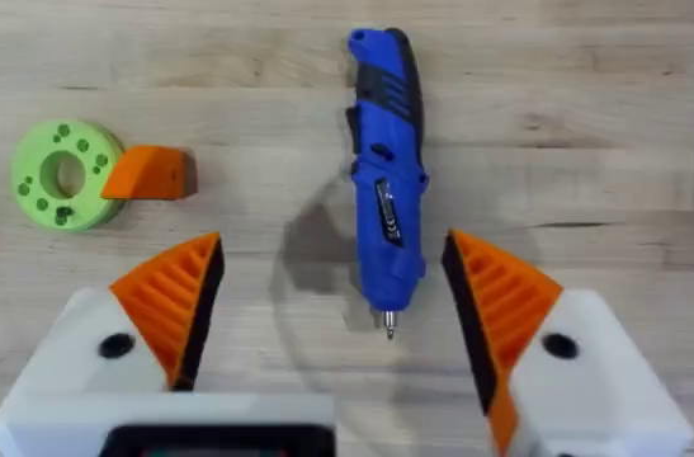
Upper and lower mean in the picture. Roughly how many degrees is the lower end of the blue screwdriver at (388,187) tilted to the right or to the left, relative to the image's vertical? right by 1°
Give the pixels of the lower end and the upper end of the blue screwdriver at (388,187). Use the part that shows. (391,339) and (384,27)
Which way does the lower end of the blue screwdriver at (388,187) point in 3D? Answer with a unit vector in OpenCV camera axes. [0.02, 1.00, 0.01]
